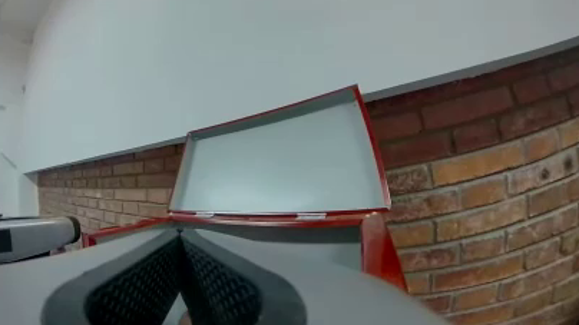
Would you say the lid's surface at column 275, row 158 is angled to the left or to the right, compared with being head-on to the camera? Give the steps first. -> Normal (right, down, forward): x=-0.27, y=-0.29, z=-0.92
Result: To the left
